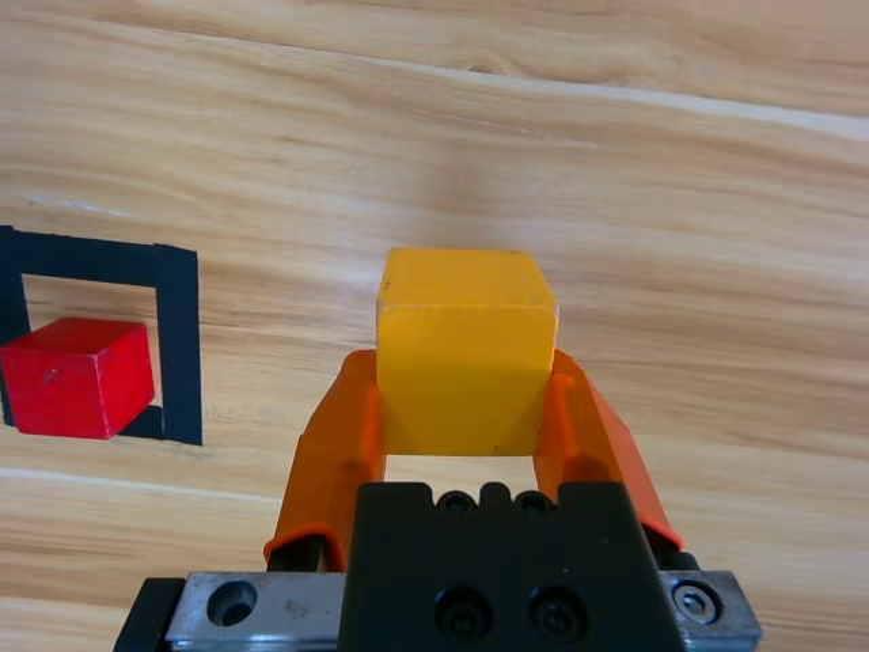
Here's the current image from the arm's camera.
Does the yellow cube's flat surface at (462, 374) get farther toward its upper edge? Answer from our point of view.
No.

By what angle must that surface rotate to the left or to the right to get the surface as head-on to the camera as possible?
Turn it 5 deg left.

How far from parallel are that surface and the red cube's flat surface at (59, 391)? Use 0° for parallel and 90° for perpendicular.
4 deg.

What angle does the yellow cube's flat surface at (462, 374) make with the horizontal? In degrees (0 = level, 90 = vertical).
7 deg.

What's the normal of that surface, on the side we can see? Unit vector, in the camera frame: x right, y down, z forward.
x=0.03, y=0.43, z=-0.90

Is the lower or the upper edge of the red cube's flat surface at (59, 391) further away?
Lower.

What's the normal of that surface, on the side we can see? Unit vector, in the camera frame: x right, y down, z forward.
x=0.02, y=0.37, z=-0.93

